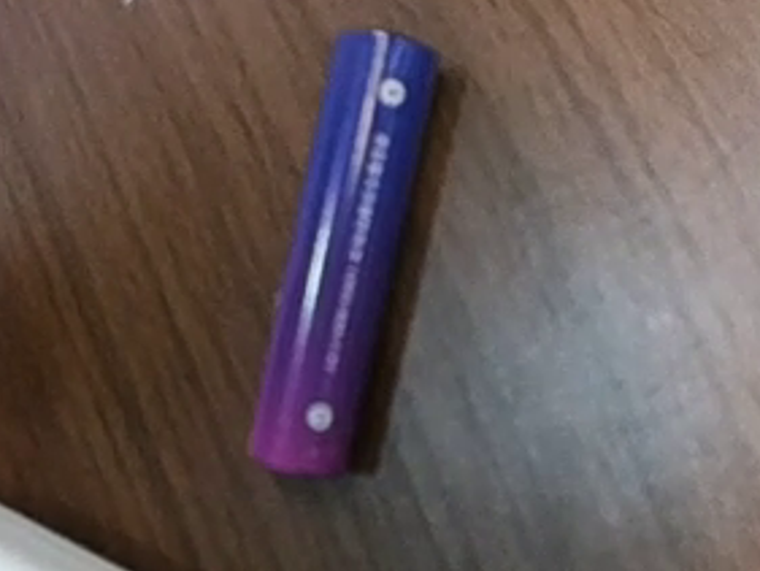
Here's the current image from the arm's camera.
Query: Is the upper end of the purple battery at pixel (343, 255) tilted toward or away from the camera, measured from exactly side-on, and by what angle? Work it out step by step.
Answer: Ends: upper (396, 35); lower (293, 475)
Axis, lower to upper (right, down, forward): x=0.23, y=-0.97, z=0.01
Result: Away by 2°.
